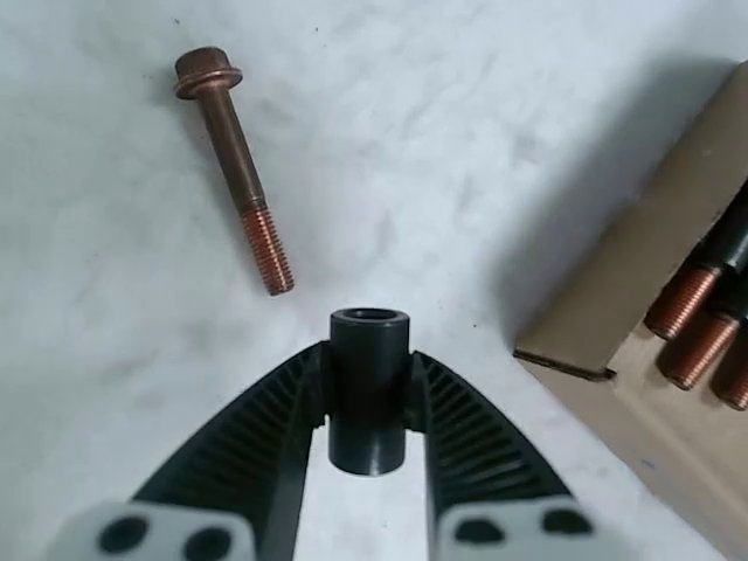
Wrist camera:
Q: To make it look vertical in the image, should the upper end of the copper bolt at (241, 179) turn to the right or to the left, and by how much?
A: Turn it right by 20 deg
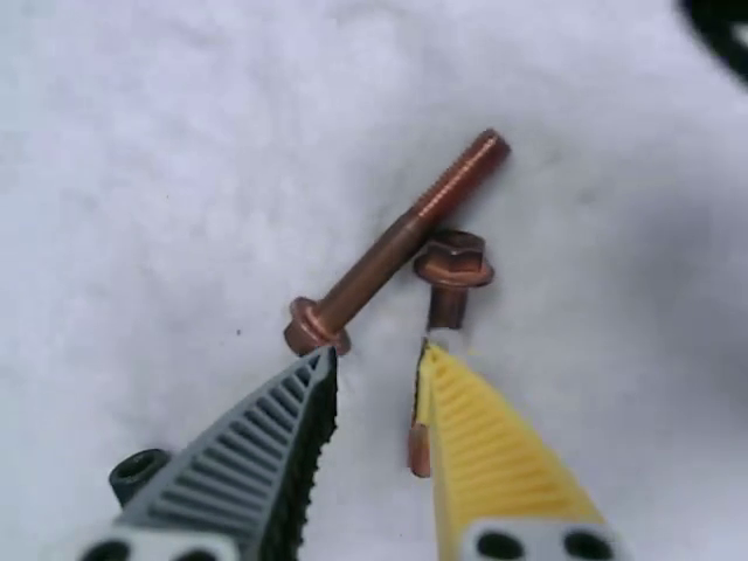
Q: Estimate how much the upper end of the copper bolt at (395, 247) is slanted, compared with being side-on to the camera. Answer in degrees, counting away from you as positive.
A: -10
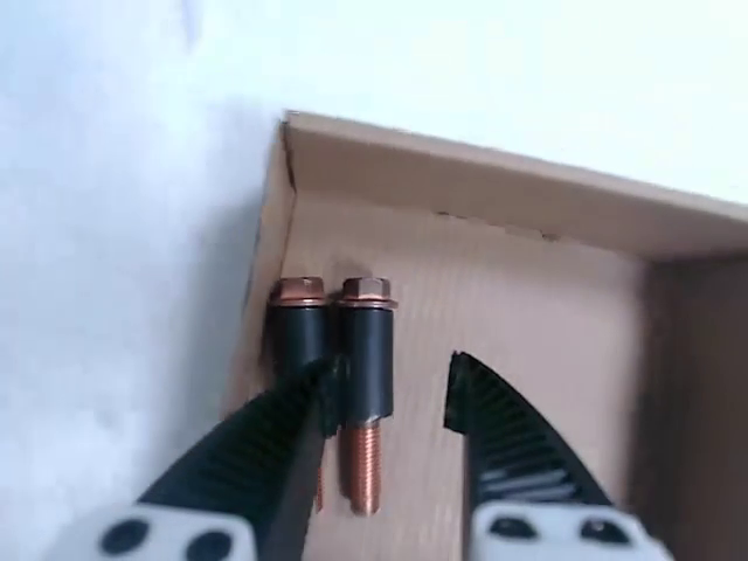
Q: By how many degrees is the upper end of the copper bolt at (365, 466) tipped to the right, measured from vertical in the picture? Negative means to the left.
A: -2
